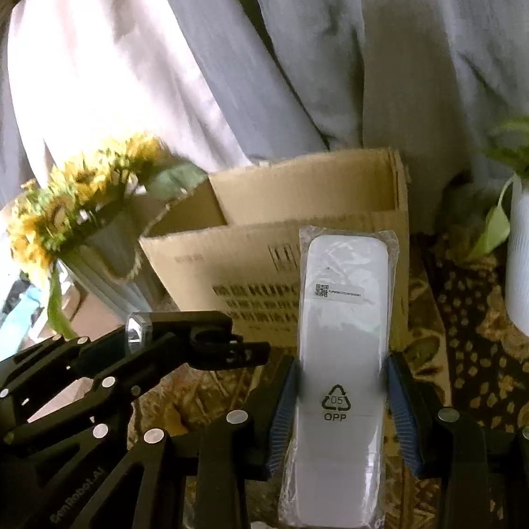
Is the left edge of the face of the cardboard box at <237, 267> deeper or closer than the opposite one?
Deeper.
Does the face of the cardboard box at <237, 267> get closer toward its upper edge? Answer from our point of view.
Yes.
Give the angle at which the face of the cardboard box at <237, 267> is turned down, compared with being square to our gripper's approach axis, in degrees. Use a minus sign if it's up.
30
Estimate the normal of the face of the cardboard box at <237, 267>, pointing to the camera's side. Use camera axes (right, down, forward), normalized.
x=-0.32, y=0.64, z=-0.69
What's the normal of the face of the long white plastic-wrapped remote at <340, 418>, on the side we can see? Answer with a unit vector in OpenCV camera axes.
x=-0.32, y=-0.44, z=-0.84
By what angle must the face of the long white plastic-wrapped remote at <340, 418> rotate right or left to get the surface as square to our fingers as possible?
Turn it right by 6 degrees.
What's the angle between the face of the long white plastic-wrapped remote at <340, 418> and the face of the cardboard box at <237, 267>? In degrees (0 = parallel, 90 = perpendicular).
67 degrees.
